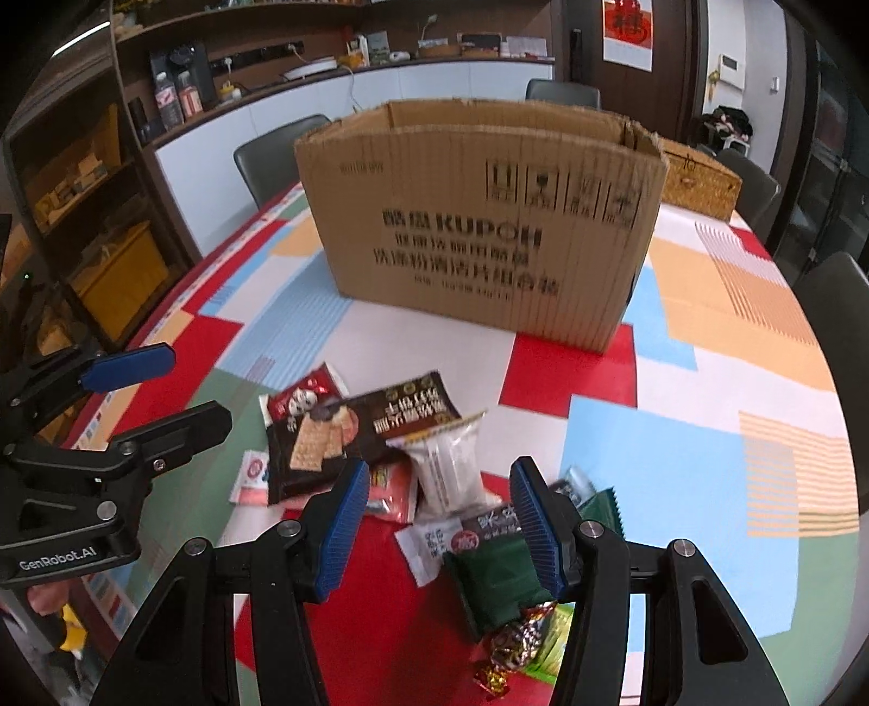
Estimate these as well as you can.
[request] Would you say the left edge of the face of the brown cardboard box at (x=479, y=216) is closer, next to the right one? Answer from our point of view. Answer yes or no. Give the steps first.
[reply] Normal (right, down, forward): x=-0.38, y=0.75, z=-0.54
Result: no
